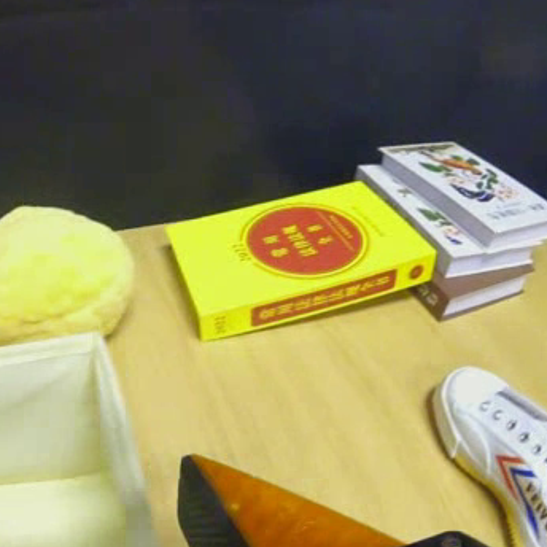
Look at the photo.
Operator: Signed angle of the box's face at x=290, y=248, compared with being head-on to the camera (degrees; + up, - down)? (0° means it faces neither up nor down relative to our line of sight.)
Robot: 50
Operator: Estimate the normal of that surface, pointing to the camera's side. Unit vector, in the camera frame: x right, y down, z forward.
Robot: [-0.01, -0.73, -0.68]
